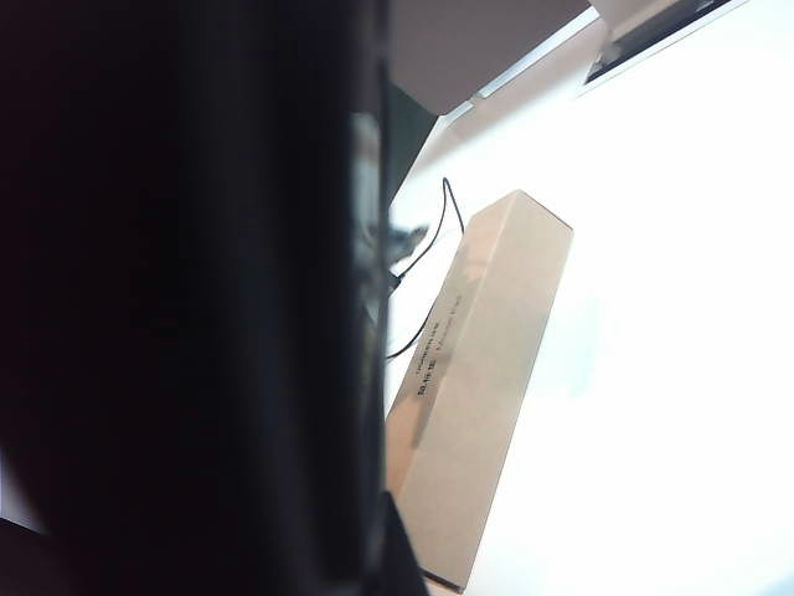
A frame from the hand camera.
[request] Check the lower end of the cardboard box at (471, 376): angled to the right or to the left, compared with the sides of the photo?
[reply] To the left
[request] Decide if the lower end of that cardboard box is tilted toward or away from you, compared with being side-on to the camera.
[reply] Toward me
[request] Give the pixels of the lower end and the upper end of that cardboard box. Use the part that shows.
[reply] (413, 574) and (525, 192)
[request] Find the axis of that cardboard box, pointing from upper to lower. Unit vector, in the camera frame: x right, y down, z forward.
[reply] x=-0.32, y=0.84, z=-0.44
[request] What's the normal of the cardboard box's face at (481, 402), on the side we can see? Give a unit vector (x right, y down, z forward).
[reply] x=0.45, y=-0.24, z=-0.86
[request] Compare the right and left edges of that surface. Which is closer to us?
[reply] The left edge
